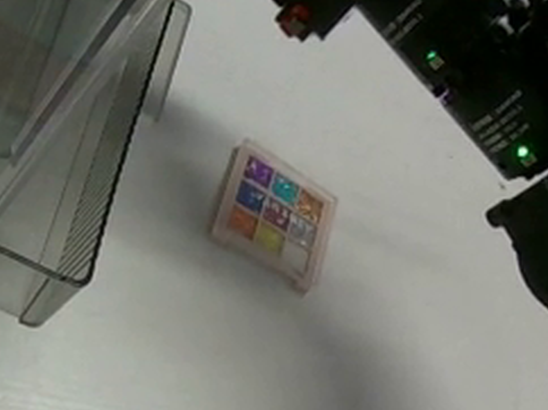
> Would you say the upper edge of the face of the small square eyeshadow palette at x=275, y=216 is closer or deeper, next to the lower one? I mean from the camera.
deeper
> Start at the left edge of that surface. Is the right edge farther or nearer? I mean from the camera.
farther
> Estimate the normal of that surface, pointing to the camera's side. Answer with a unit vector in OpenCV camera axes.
[0.56, -0.41, -0.72]
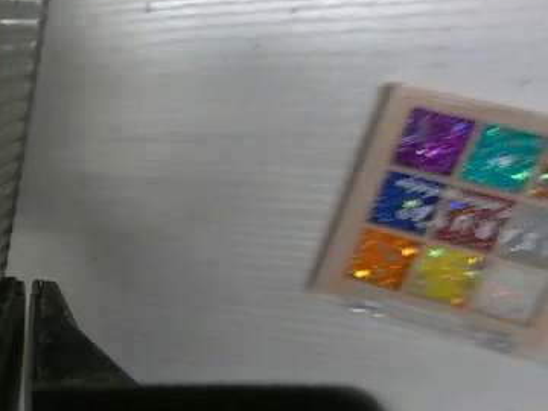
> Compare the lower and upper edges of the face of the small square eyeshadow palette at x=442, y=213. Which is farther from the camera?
lower
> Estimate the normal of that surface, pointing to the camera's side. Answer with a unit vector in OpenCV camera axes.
[0.07, 0.29, -0.95]
